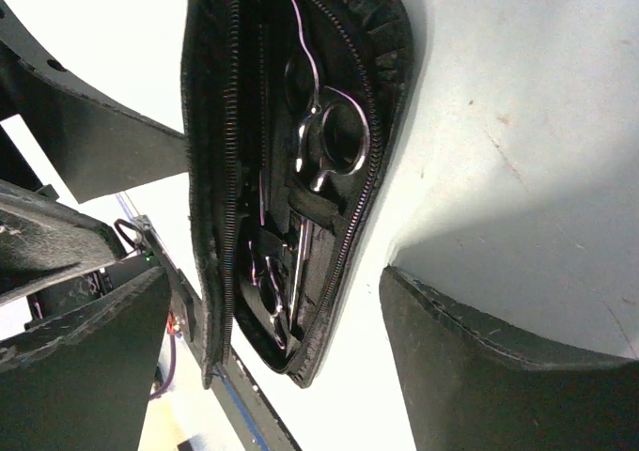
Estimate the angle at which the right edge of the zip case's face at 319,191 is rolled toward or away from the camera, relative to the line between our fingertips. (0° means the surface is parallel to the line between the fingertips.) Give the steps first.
Normal (right, down, forward): (-0.67, 0.38, -0.64)
Line between the fingertips: (0.99, 0.00, 0.10)
Result: Toward the camera by 47 deg.
